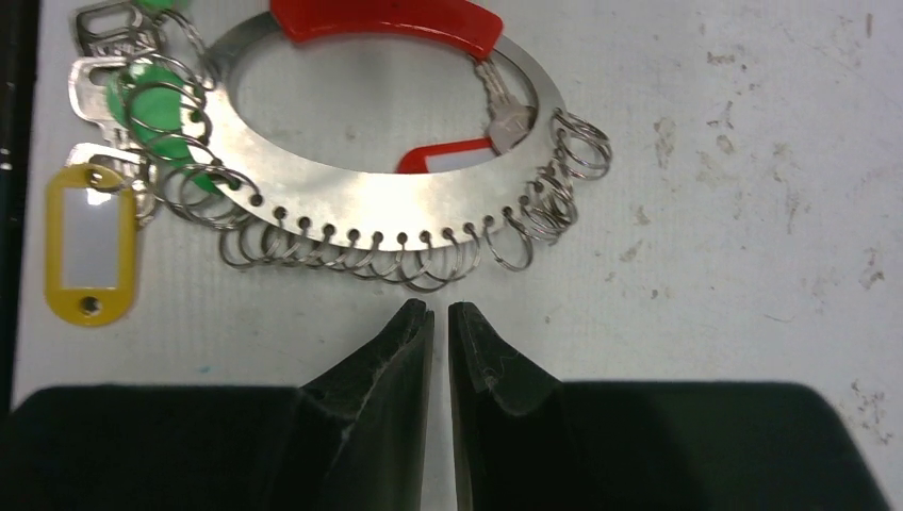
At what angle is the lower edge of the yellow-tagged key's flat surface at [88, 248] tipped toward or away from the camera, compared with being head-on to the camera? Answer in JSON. {"direction": "toward", "degrees": 2}
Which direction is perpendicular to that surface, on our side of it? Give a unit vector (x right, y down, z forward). [0.27, -0.01, -0.96]
